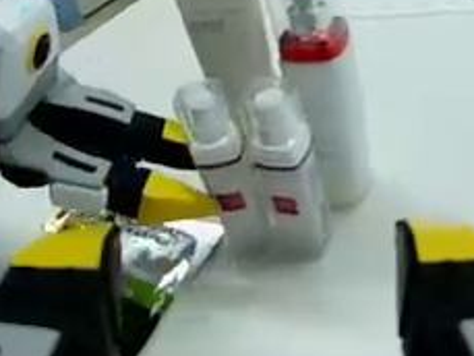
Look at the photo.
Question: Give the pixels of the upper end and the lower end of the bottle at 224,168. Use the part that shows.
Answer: 195,82 and 256,254

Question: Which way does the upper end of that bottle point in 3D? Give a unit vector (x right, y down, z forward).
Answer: x=-0.26, y=-0.76, z=-0.60

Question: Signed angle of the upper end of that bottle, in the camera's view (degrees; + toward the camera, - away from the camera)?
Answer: 37

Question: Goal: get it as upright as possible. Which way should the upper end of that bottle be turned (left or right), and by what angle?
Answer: Turn it 1 degree left

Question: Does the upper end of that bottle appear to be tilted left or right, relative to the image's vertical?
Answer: Left

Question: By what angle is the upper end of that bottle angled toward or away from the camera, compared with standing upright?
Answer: 3 degrees away from the camera

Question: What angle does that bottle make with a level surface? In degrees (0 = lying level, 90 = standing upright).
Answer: 87 degrees

